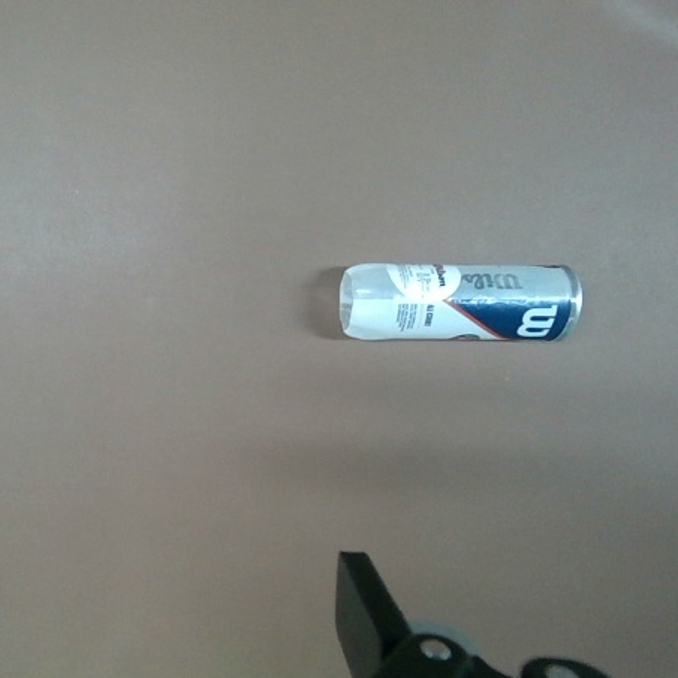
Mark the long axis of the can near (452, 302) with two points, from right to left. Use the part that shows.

(581, 301) and (340, 303)

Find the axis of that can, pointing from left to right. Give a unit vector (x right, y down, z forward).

(0.98, 0.00, 0.21)

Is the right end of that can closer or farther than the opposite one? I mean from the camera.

Farther

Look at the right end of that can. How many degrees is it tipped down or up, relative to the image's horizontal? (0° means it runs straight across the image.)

0 degrees

